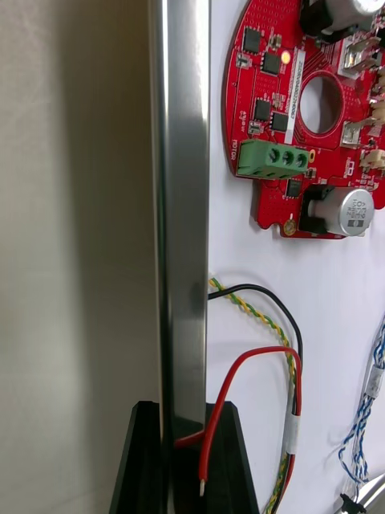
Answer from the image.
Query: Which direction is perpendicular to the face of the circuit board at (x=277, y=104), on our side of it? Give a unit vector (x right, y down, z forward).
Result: [0.47, 0.26, -0.85]
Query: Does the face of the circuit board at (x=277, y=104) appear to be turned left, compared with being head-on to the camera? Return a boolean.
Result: False
